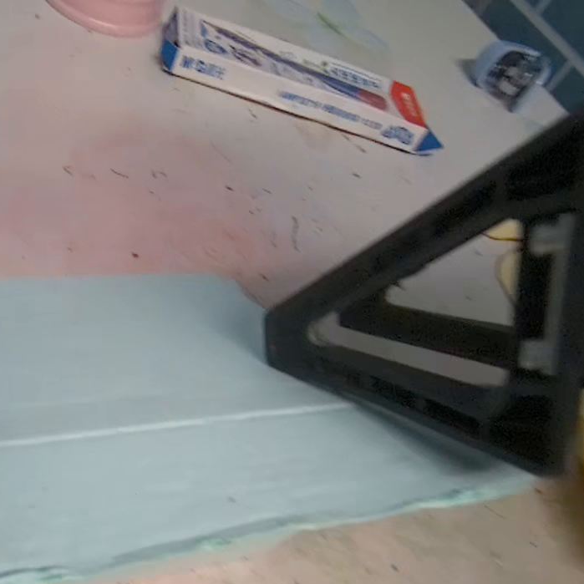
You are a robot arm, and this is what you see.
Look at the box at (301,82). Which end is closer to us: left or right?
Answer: The left end
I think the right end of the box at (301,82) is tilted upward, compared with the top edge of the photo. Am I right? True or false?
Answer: False
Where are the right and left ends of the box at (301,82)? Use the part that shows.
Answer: (448,133) and (163,33)
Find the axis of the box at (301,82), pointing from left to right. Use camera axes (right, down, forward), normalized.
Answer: x=0.85, y=0.30, z=0.43
